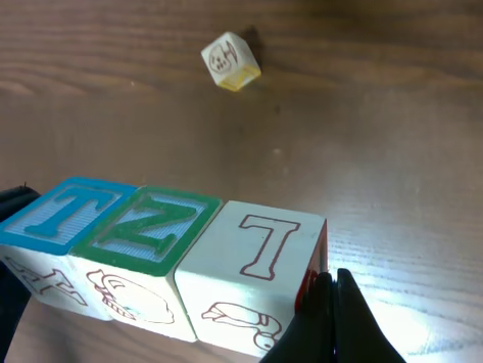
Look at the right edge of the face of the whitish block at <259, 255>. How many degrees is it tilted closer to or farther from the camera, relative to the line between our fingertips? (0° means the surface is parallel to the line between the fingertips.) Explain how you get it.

Normal (right, down, forward): (-0.12, -0.79, -0.60)
Line between the fingertips: (0.97, 0.01, -0.25)
Result: 1° farther.

